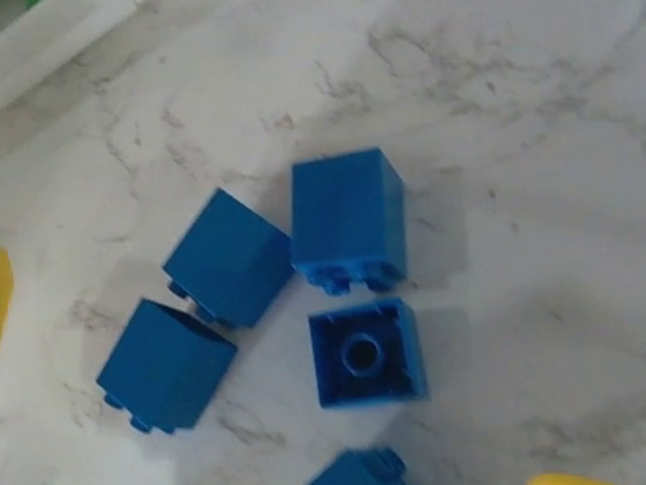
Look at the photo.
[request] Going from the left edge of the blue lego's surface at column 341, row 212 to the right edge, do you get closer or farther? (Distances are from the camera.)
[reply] Closer
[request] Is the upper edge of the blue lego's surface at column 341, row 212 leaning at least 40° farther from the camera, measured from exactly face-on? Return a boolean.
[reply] False
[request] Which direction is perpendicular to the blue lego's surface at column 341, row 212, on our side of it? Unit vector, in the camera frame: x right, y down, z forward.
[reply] x=-0.33, y=-0.29, z=-0.90
